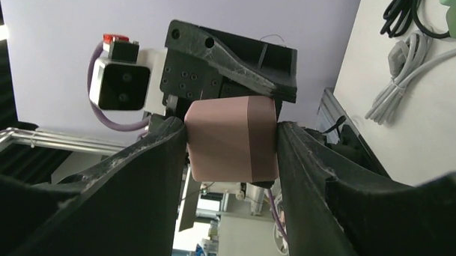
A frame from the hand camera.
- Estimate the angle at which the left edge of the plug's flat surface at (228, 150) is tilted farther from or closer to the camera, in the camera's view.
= farther by 12°
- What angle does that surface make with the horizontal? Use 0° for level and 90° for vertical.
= 82°
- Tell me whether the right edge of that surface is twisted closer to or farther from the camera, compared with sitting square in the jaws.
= closer
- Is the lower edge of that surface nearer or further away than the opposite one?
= further away
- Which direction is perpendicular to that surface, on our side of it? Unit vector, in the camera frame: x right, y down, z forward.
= x=-0.18, y=0.44, z=-0.88
